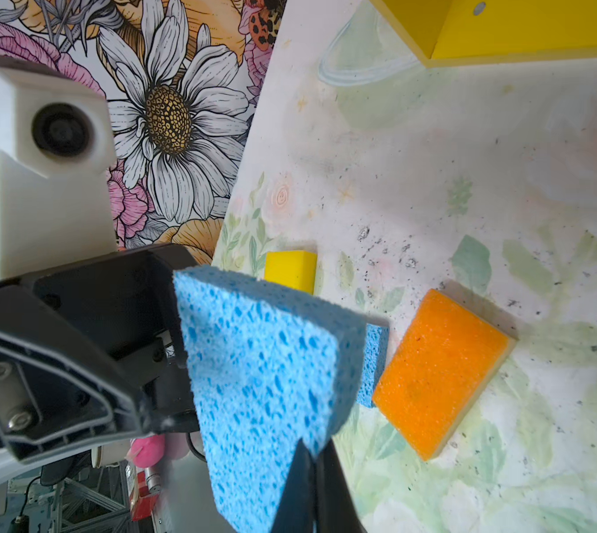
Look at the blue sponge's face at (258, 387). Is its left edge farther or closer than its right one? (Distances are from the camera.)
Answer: farther
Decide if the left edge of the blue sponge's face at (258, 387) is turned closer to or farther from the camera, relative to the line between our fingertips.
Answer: farther
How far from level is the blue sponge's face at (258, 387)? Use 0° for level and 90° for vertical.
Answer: 25°
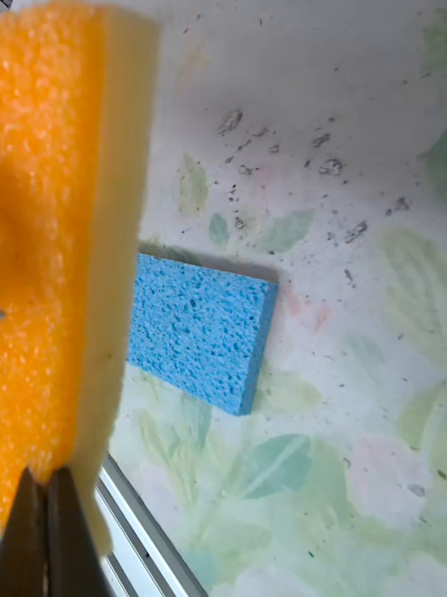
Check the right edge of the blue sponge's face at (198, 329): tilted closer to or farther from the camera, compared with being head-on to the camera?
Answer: closer
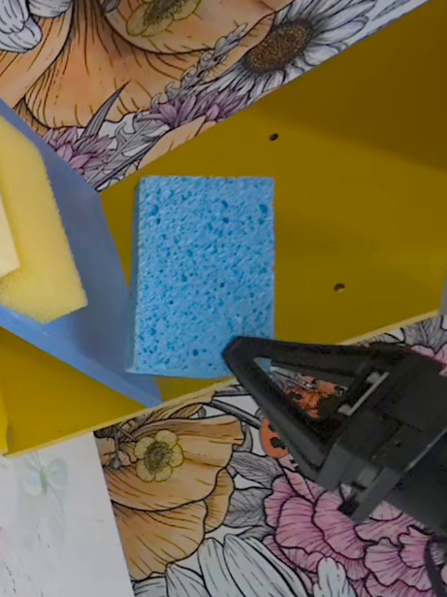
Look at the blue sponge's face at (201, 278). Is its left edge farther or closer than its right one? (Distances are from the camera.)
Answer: closer
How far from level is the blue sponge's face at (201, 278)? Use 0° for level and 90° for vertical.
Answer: 53°
